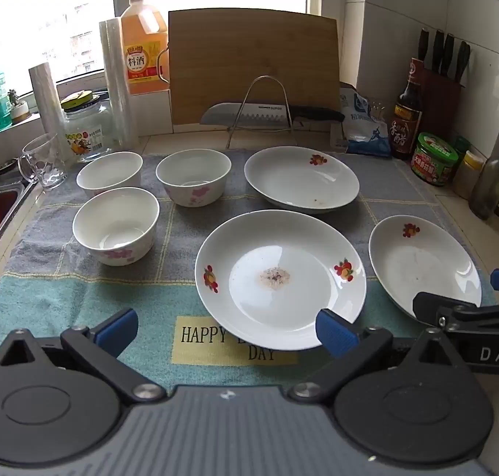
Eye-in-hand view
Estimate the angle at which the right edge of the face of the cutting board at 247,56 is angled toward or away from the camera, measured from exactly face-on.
9° away.
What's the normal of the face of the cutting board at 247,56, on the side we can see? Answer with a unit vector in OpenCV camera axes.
x=0.16, y=0.43, z=-0.89
